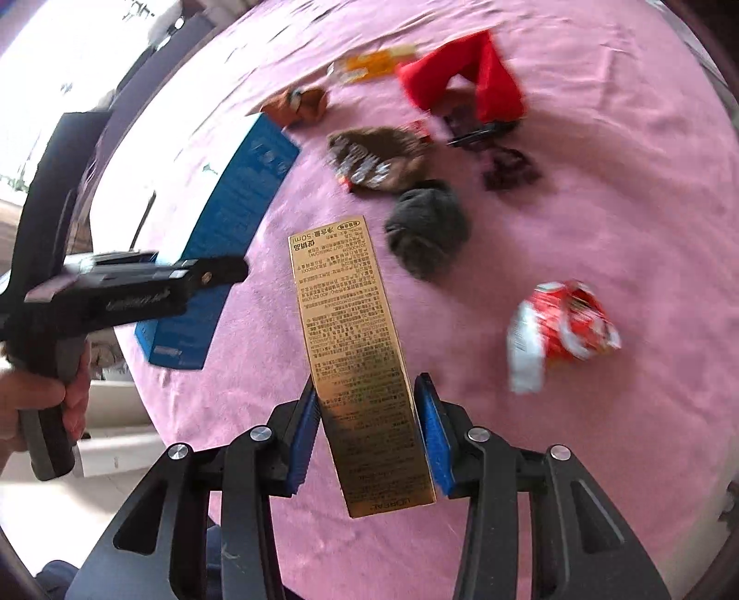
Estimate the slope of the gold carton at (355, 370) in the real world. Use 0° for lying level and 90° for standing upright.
1 degree.
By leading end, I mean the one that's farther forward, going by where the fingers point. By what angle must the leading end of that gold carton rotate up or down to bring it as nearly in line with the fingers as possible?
Turn it down by 62 degrees.
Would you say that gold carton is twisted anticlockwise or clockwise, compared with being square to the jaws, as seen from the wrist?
Anticlockwise.
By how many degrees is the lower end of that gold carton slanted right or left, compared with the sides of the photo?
Right by 13 degrees.
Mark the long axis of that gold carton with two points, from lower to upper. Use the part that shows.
(391, 514) and (323, 222)
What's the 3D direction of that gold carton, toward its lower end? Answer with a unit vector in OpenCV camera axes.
[0.23, 0.94, -0.26]
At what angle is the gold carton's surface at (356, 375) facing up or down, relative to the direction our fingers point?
Up by 27 degrees.
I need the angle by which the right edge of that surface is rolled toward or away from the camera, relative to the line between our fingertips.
Toward by 7 degrees.
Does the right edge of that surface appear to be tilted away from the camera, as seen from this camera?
No.
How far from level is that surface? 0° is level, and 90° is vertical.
13 degrees.
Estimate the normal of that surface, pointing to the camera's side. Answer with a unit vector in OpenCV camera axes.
[-0.10, -0.24, -0.96]
